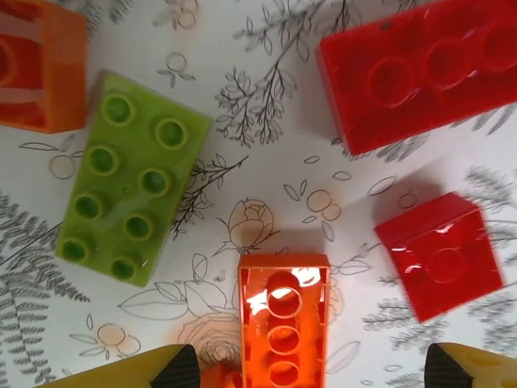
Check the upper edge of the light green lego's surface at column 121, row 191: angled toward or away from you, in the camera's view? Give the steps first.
Normal (right, down, forward): (-0.06, 0.25, -0.97)
Result: Toward.
